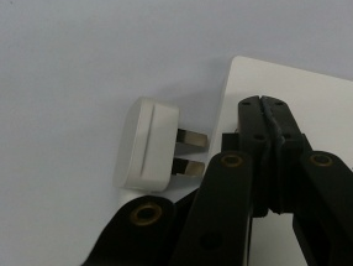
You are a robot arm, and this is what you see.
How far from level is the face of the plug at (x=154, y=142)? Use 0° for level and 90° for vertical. 25 deg
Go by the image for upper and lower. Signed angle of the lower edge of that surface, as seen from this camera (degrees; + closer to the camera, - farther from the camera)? 7
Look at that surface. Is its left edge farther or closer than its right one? Closer
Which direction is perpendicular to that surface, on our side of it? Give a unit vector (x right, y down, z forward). x=0.30, y=-0.15, z=-0.94
